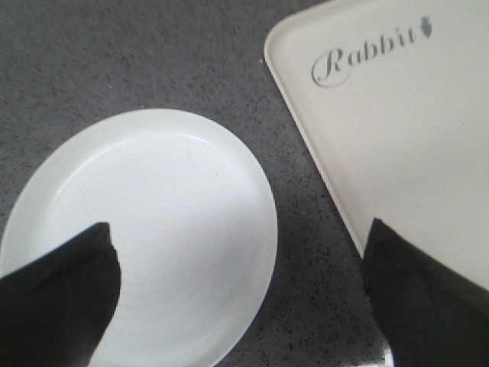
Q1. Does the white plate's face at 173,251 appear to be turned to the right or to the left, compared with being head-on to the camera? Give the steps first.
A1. Normal (right, down, forward): (-0.17, -0.34, -0.93)
Result: Left.

